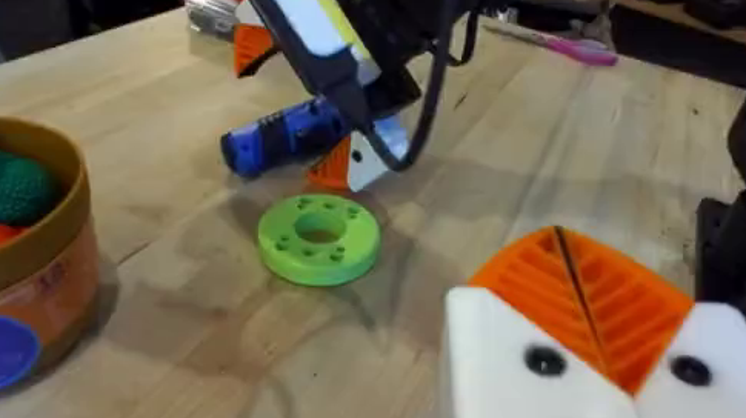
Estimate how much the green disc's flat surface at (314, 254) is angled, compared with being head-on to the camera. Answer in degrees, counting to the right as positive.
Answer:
3
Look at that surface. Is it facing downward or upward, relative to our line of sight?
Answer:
Upward.
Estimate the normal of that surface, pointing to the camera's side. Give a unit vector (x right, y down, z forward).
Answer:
(0.10, -0.79, -0.60)
